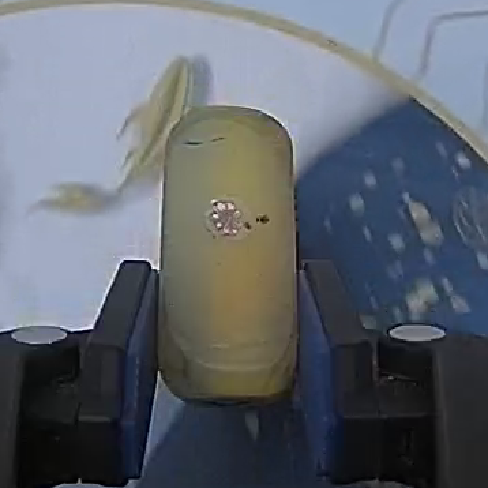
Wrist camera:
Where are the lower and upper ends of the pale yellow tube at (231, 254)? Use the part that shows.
(225, 401) and (238, 107)

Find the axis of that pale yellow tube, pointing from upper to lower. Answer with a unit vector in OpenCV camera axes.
(-0.03, 0.90, -0.44)

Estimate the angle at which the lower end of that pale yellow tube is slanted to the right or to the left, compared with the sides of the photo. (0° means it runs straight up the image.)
3 degrees left.

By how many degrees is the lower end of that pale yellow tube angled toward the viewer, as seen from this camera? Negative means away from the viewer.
26

